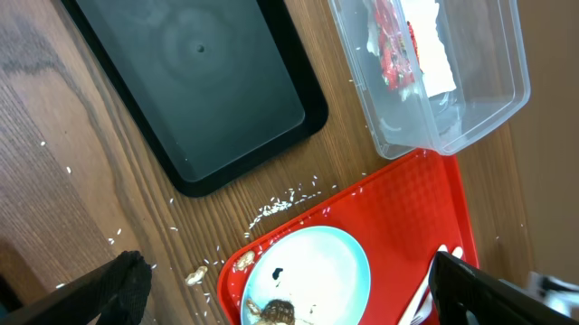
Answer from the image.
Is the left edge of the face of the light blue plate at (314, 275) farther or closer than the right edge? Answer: closer
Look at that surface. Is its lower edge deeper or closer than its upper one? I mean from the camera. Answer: deeper
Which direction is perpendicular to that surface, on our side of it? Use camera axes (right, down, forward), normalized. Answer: (0.39, 0.07, -0.92)
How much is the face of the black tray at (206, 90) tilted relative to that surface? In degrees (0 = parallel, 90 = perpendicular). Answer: 1 degree
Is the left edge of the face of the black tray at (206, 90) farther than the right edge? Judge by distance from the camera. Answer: no
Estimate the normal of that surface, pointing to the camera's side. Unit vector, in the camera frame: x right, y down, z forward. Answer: (0.40, 0.09, -0.91)
